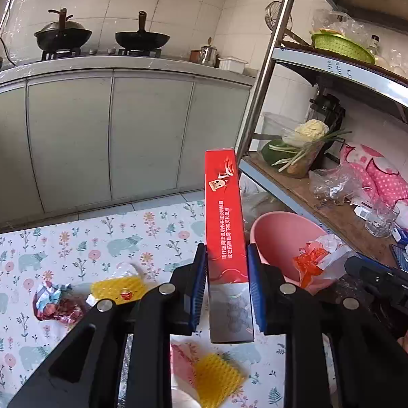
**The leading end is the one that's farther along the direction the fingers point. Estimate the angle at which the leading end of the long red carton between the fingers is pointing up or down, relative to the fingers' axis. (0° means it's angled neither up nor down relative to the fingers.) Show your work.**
Ends: upper 219,149; lower 233,343
Axis, lower to upper (right, down, forward): x=-0.01, y=-0.85, z=0.53
Fingers: x=0.10, y=-0.29, z=0.95
Result: Up by 41°

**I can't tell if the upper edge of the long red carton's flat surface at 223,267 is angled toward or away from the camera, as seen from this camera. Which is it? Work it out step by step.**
Normal (right, down, forward): x=-0.15, y=-0.53, z=-0.84
Result: Away

